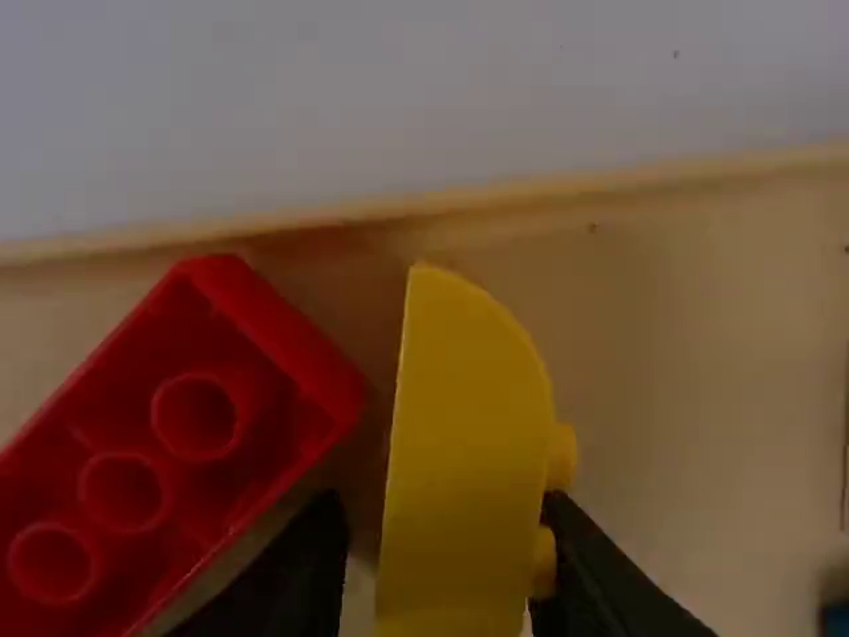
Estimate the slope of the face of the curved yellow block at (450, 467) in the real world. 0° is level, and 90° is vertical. 7 degrees.
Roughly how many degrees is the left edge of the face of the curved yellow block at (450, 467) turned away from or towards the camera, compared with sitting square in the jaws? 4 degrees towards the camera.
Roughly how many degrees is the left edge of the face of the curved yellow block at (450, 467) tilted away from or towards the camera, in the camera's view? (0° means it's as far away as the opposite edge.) 5 degrees towards the camera.
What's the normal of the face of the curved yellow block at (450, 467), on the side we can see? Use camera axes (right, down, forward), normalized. (0.04, -0.02, -1.00)
